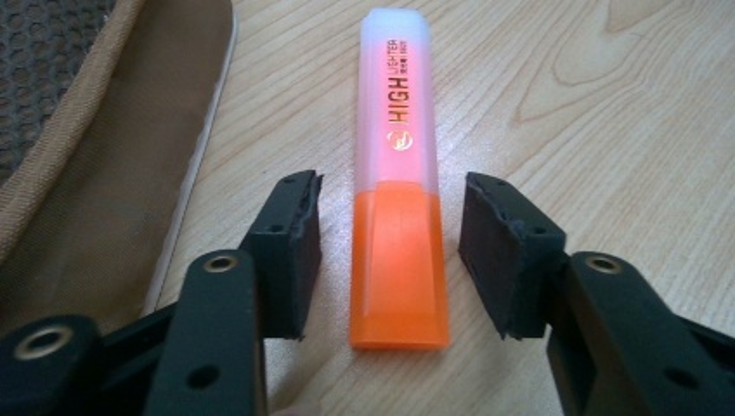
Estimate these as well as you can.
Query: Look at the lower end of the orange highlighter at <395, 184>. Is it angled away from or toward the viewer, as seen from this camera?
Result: toward
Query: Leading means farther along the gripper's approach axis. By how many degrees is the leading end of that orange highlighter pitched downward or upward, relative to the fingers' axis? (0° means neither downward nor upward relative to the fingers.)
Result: up by 44°
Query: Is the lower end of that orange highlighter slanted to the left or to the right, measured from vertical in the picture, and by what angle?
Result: left by 1°
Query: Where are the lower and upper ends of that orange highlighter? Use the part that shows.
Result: <391, 350> and <399, 8>
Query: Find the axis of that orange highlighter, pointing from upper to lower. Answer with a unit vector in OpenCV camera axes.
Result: x=-0.06, y=0.88, z=-0.47
